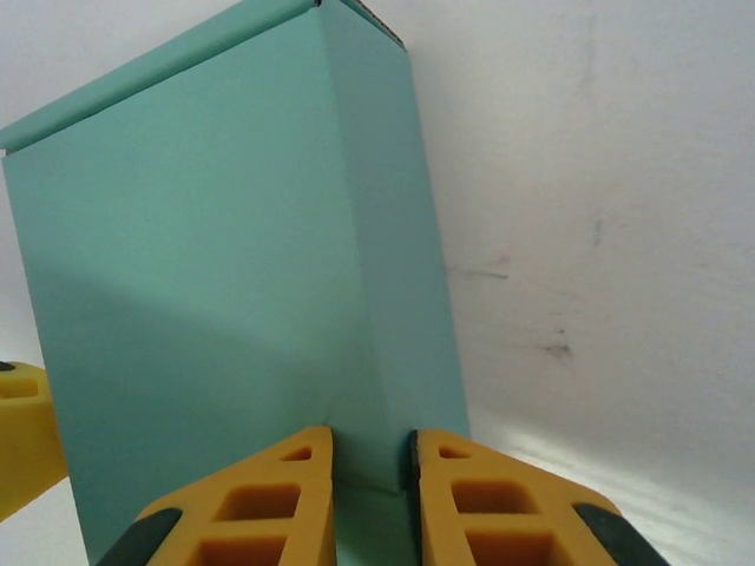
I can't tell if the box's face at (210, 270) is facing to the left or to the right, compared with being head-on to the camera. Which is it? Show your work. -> Normal (right, down, forward): x=-0.43, y=0.15, z=-0.89
Result: left
